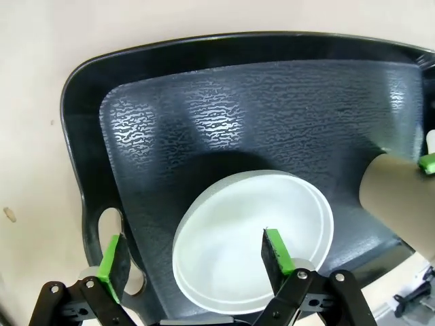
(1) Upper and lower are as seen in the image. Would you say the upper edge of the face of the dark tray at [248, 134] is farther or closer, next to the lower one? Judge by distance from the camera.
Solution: closer
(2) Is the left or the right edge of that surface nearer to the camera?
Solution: the left edge
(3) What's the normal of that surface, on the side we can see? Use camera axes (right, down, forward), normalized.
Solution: [0.22, 0.27, -0.94]
